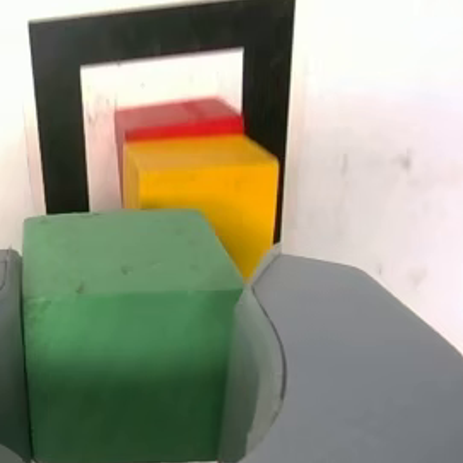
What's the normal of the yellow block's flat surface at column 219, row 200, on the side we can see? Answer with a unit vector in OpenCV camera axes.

(0.23, 0.26, -0.94)

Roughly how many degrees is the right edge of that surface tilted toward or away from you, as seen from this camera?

13° away

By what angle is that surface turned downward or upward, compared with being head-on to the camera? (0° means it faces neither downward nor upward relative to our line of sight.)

13° down

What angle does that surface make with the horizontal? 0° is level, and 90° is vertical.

5°

